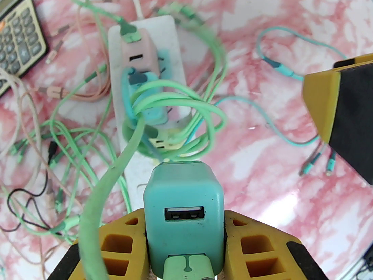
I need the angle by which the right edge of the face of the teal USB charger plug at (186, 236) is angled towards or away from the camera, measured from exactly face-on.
away by 3 deg

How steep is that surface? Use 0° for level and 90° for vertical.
5 deg

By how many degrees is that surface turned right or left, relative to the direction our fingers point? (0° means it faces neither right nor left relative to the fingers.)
0 deg

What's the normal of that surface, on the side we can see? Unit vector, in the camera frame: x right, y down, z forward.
(0.05, 0.05, -1.00)

